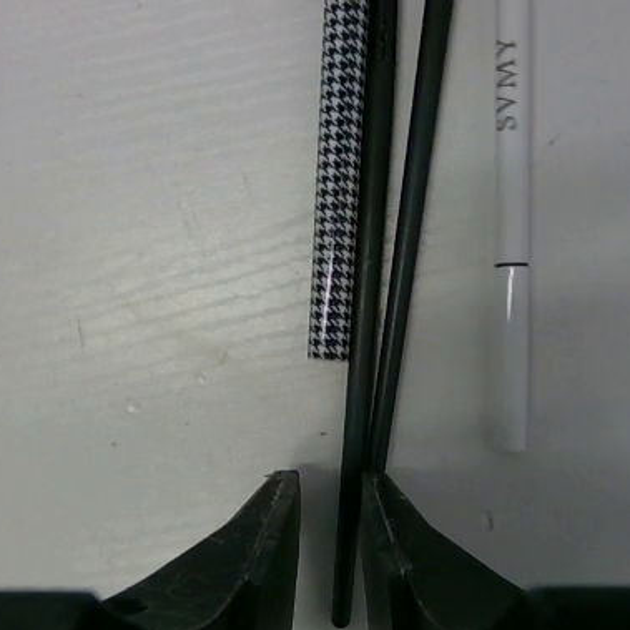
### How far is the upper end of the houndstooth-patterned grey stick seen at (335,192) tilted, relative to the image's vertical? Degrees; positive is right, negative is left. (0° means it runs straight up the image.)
3

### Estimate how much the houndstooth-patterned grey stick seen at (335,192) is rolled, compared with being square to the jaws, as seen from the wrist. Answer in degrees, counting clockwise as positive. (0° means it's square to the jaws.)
5

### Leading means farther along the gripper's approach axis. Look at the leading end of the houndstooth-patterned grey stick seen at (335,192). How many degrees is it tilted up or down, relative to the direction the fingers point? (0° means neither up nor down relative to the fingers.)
48 degrees up

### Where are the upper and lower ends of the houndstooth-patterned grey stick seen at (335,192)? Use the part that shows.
(346,0) and (326,359)

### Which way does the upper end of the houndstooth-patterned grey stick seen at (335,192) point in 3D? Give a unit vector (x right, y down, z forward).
[0.05, -1.00, 0.00]

